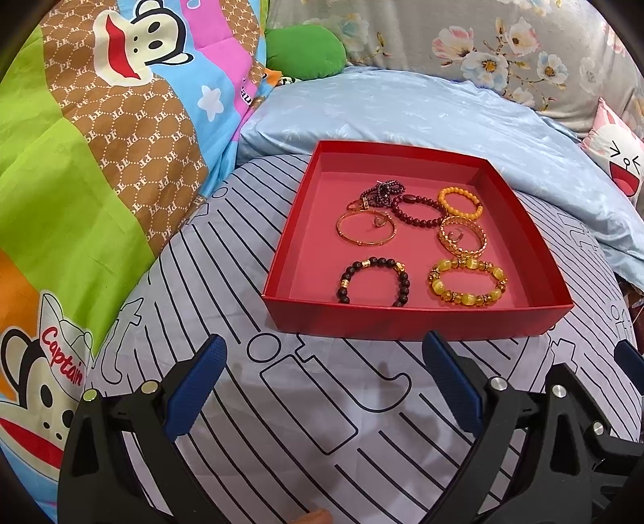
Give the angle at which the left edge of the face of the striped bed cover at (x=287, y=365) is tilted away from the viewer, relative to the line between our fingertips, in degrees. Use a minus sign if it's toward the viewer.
3
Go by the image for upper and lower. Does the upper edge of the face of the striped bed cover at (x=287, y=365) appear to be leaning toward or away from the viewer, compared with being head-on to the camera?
Away.
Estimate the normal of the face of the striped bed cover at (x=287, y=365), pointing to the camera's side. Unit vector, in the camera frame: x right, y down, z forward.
x=-0.04, y=-0.65, z=-0.76
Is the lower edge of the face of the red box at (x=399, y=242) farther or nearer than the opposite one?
Nearer.
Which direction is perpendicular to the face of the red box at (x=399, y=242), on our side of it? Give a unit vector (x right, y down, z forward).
x=-0.06, y=-0.64, z=-0.76
